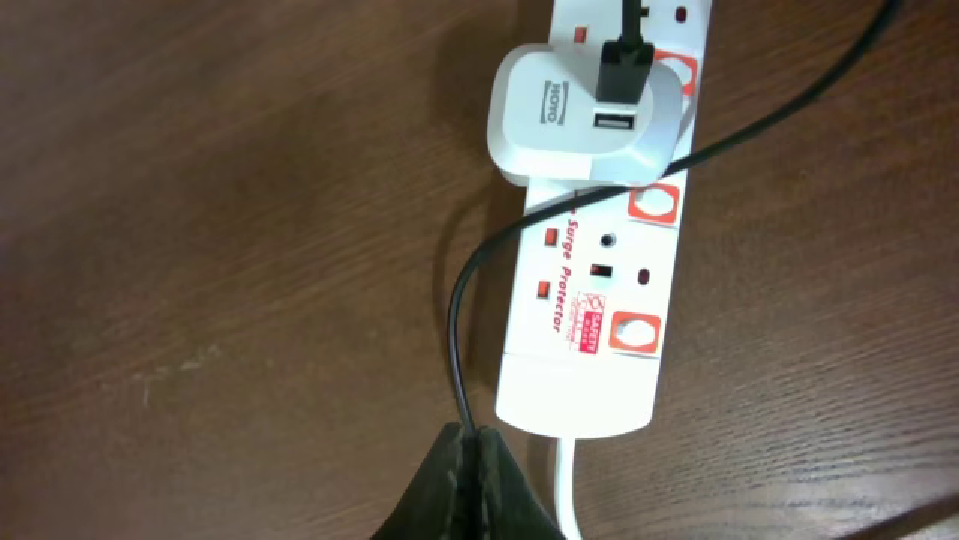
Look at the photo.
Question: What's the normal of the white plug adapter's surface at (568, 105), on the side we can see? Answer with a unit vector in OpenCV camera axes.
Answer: x=-0.16, y=-0.05, z=-0.99

